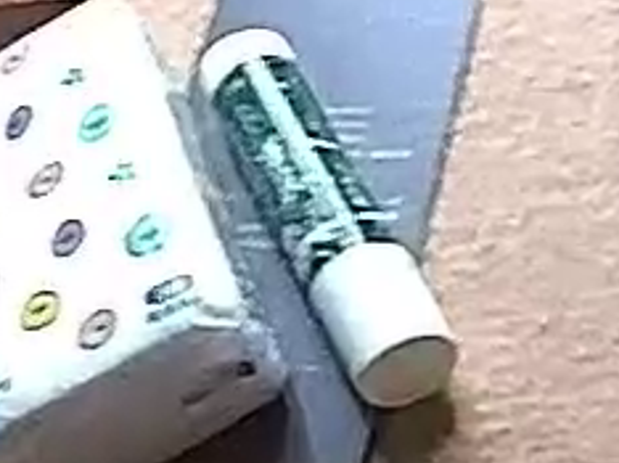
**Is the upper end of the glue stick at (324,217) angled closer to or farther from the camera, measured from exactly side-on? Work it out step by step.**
Ends: upper (222,35); lower (424,400)
Axis, lower to upper (right, down, forward): (-0.36, -0.67, 0.64)
Result: farther from the camera

